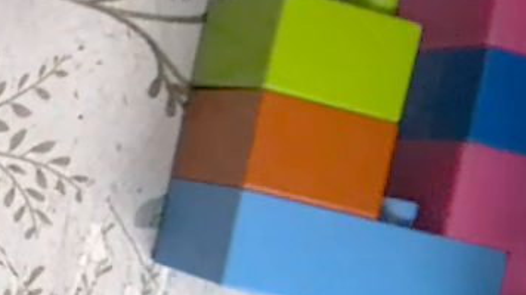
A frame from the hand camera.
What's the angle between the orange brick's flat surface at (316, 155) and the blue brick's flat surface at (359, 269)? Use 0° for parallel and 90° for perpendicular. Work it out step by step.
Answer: Normal (right, down, forward): x=0.51, y=0.04, z=-0.86
Other normal: x=0.51, y=0.03, z=-0.86
Result: 1 degree
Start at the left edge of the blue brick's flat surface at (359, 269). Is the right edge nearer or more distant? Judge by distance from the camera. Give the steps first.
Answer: Normal (right, down, forward): x=0.51, y=0.03, z=-0.86
Result: More distant
